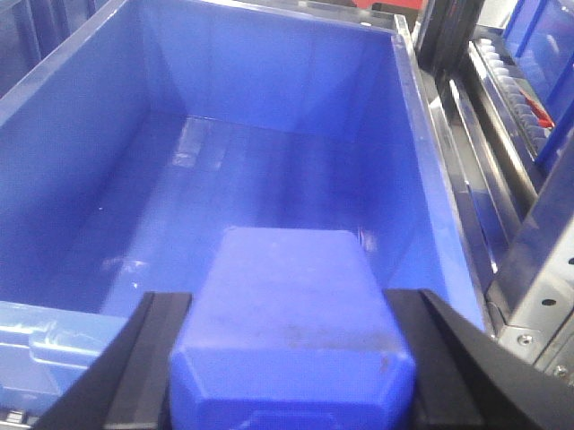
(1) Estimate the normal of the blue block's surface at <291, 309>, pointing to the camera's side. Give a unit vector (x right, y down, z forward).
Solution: x=0.05, y=-0.91, z=-0.41
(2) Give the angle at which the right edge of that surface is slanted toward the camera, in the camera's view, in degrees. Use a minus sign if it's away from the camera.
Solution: -5
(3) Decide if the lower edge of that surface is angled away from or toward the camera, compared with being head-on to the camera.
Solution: Toward
